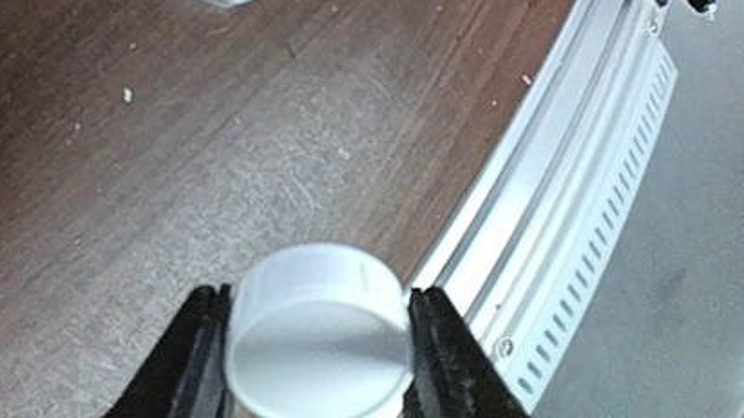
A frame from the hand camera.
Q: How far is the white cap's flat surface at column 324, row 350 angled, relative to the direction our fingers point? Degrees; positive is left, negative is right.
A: -2
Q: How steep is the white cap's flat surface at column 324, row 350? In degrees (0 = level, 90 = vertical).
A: 37 degrees.
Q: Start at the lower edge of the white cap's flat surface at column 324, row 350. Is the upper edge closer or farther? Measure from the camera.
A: Closer.
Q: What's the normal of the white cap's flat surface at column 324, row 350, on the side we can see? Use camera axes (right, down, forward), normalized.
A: x=0.12, y=0.47, z=-0.88
